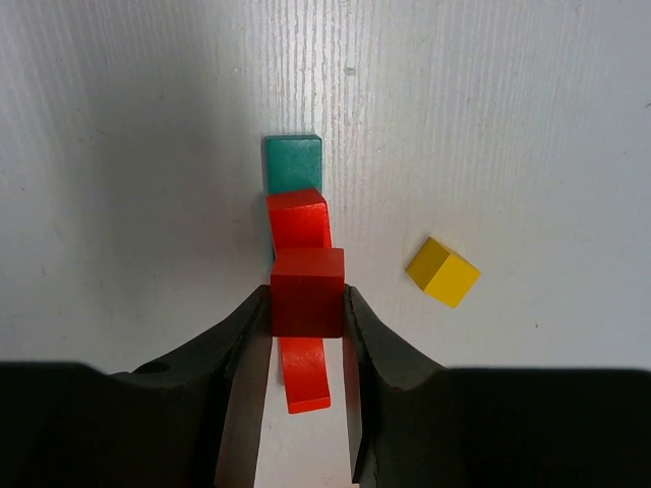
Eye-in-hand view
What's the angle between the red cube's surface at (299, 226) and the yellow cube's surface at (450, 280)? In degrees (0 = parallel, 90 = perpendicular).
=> 6°.
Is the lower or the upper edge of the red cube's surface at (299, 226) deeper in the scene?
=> The lower edge.
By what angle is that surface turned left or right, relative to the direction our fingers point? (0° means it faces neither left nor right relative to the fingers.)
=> 9° right.
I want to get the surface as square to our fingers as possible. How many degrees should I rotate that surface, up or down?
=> Turn it 34° down.
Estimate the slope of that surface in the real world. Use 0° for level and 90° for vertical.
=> 8°.
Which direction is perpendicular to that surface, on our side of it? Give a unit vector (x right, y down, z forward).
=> (0.13, 0.27, -0.95)
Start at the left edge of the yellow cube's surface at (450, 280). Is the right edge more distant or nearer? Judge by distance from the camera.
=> More distant.
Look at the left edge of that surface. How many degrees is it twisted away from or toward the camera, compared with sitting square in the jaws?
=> 10° toward the camera.
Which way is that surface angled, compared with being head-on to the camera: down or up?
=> Down.
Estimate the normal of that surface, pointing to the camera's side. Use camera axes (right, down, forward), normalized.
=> (0.17, 0.36, -0.92)
